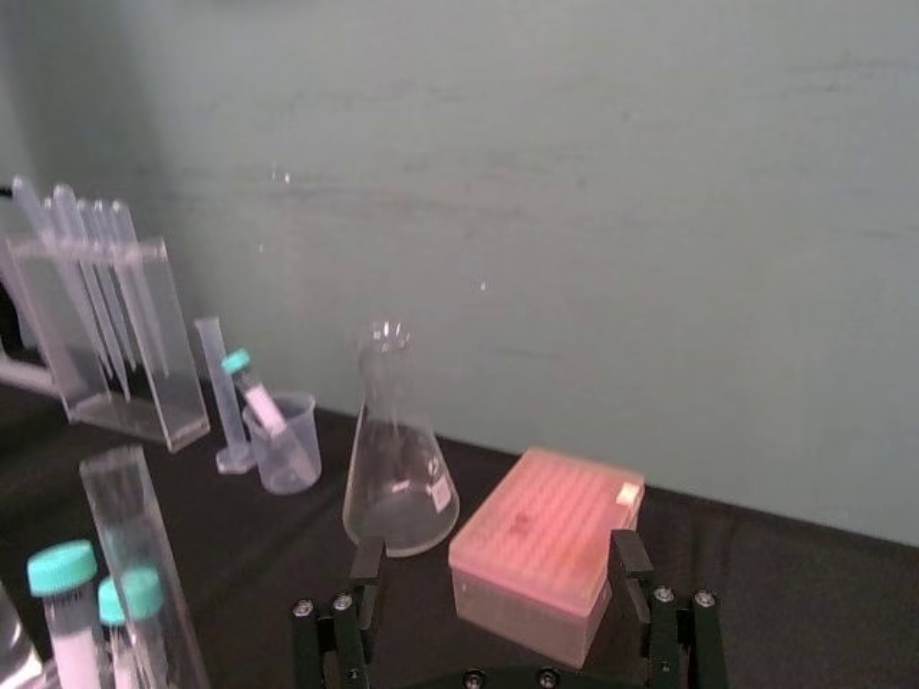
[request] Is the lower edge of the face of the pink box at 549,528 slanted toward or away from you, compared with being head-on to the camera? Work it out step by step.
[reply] Normal (right, down, forward): (-0.03, -0.91, -0.41)
Result: Toward me.
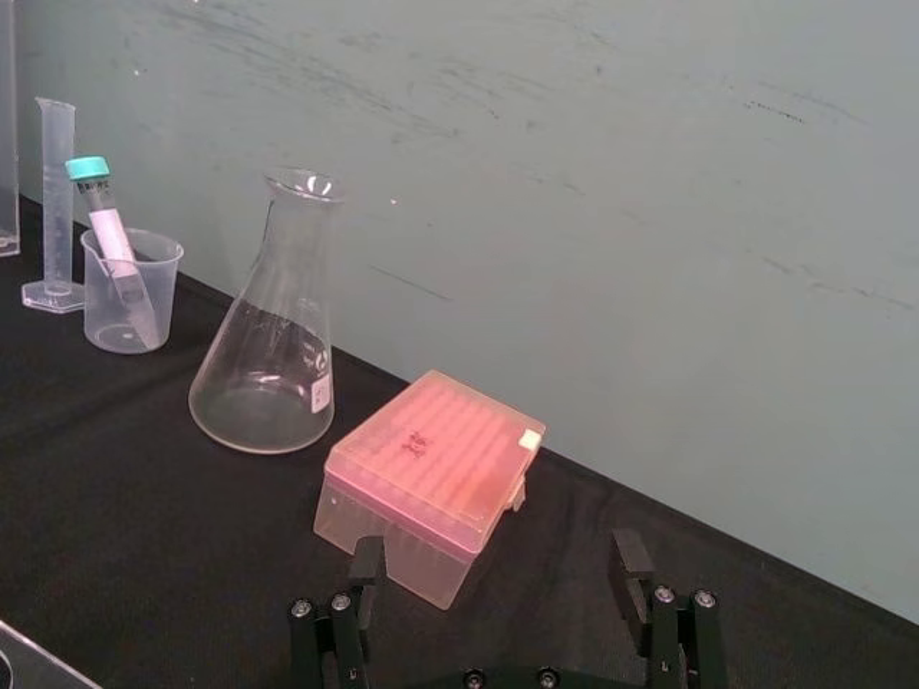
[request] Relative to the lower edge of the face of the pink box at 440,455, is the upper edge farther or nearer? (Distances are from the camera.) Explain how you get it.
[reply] Normal (right, down, forward): (0.31, -0.84, -0.44)
Result: Farther.
